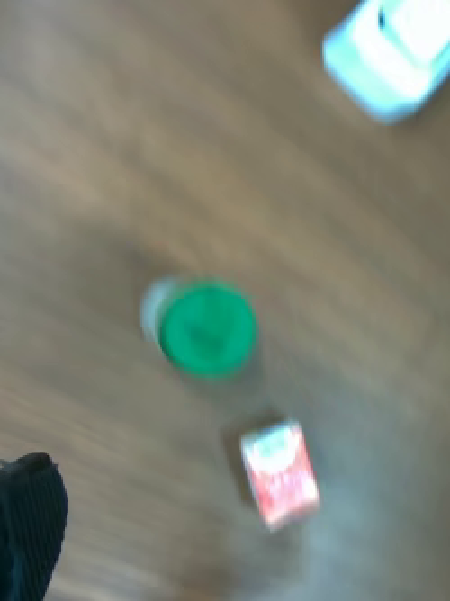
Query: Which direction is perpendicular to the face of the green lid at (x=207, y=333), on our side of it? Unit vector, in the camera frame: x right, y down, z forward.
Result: x=0.29, y=0.06, z=-0.96
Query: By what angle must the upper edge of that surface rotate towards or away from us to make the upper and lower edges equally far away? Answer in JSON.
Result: {"turn": "away", "degrees": 7}
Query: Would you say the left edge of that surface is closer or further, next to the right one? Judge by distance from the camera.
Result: Closer
